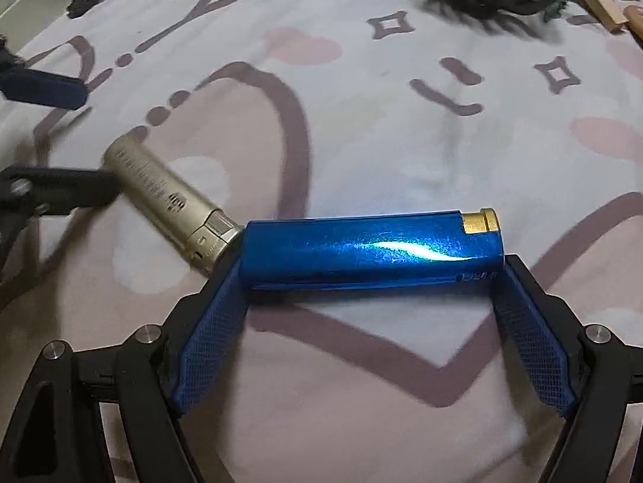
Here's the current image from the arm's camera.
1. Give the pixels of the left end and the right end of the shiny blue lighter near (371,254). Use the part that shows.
(238,254) and (503,245)
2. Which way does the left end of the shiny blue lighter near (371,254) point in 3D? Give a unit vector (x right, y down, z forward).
[-0.99, 0.02, 0.16]
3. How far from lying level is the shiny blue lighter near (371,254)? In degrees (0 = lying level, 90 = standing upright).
2 degrees
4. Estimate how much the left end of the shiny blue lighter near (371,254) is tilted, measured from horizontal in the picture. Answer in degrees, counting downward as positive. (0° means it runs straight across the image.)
2
